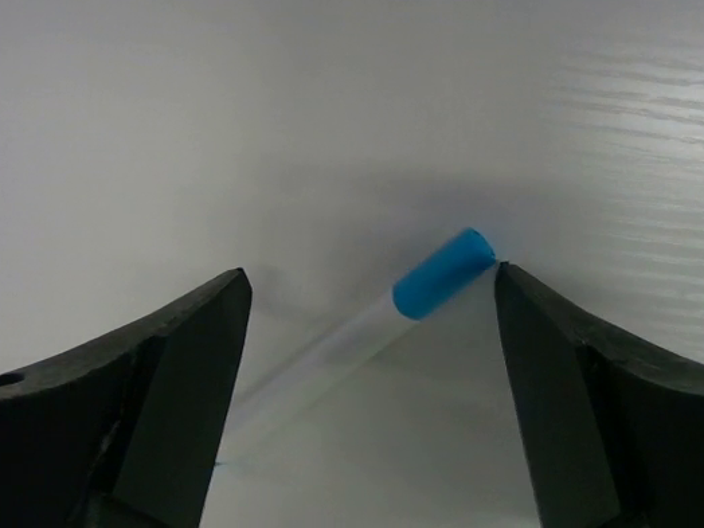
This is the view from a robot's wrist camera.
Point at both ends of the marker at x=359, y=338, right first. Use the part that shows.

x=487, y=241 and x=218, y=444

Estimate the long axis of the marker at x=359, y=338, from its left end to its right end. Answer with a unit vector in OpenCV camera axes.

(0.69, -0.57, -0.44)

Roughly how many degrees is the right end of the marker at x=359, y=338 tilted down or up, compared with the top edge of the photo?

37 degrees up

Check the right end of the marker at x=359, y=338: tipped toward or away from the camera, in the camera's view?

Toward

